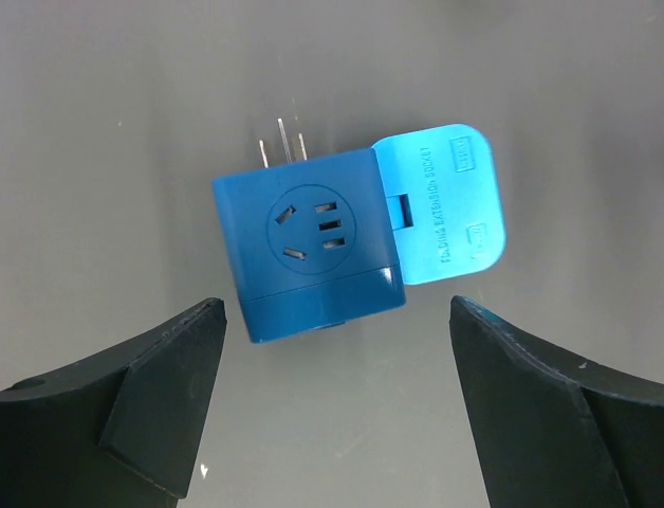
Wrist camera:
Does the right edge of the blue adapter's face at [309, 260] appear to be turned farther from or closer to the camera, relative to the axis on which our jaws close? Farther from the camera
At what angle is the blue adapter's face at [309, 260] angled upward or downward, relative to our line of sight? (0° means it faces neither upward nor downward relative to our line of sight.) 3° downward
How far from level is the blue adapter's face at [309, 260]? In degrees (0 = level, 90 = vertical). 1°
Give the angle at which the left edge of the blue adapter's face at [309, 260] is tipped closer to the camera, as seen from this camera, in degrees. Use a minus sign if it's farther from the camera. 4
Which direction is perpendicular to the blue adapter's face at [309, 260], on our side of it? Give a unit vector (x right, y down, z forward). (0.13, 0.04, -0.99)
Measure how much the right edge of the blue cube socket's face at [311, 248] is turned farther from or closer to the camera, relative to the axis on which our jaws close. 9° farther from the camera
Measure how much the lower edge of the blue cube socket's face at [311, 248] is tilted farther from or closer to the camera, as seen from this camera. 1° farther from the camera
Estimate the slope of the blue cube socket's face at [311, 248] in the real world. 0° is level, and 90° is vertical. 1°
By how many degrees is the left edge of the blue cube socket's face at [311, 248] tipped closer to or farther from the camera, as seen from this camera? 4° closer to the camera
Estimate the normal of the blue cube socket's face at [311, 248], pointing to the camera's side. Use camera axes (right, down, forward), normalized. (0.13, 0.03, -0.99)
